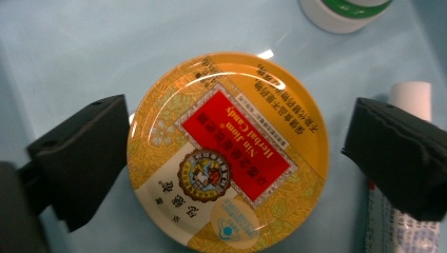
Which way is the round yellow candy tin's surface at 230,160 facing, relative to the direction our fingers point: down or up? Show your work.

Normal (right, down, forward): (0.06, -0.04, -1.00)
Fingers: (0.00, -0.30, 0.95)
Result: Up

